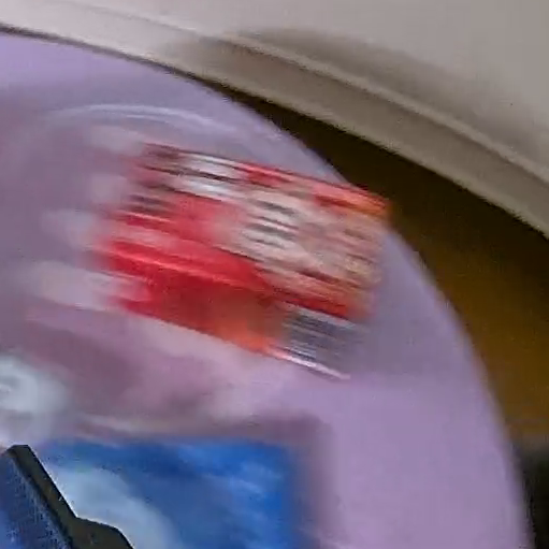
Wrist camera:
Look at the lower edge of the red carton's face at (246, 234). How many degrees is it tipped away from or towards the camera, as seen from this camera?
Towards by 38°

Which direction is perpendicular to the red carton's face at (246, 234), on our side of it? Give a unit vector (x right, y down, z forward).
(0.11, -0.56, -0.82)

